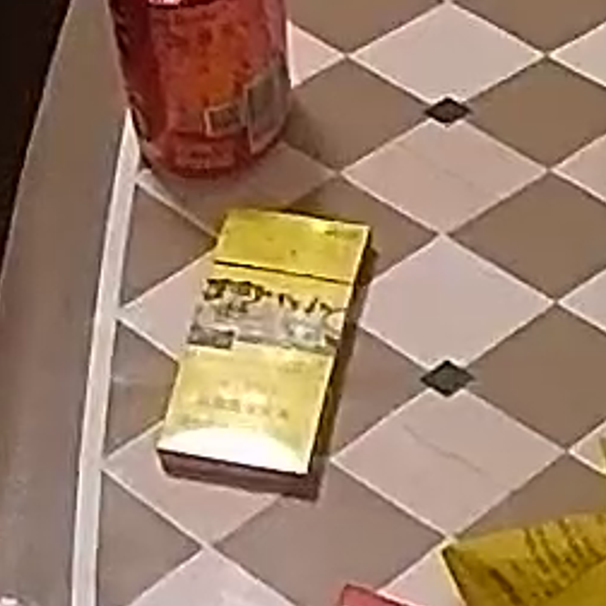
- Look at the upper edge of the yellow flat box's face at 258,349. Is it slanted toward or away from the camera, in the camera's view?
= away from the camera
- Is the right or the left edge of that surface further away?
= the left edge
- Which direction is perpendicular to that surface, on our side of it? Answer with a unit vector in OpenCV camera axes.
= x=-0.11, y=-0.54, z=-0.84
